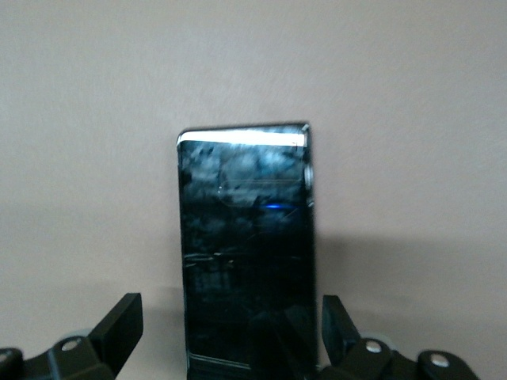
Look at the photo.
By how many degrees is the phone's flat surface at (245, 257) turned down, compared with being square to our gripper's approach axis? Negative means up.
-7
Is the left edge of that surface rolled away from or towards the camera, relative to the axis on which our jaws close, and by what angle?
away by 7°
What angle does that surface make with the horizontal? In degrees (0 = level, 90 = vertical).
2°
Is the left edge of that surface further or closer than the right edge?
further
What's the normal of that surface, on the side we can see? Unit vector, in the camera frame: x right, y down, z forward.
(-0.12, 0.00, -0.99)
